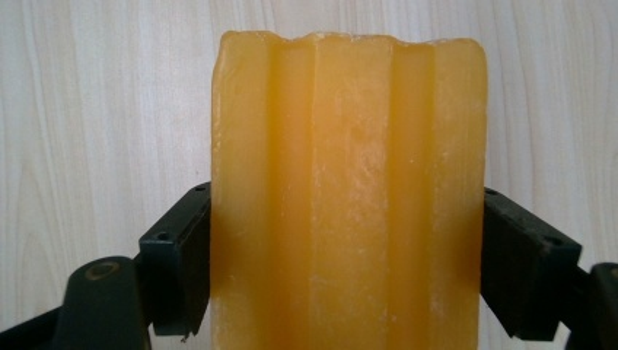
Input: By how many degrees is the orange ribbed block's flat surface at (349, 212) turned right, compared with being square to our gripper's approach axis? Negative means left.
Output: -1
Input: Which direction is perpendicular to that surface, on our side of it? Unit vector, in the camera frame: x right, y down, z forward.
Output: (-0.01, 0.04, -1.00)
